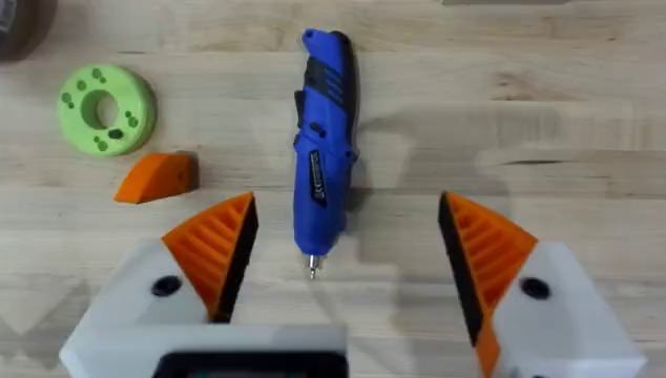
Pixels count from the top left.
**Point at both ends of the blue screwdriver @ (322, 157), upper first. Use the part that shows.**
(334, 31) and (311, 278)

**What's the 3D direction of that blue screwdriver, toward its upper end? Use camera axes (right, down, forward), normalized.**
x=0.09, y=-1.00, z=-0.04

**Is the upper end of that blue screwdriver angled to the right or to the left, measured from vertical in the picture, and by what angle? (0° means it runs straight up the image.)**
5 degrees right

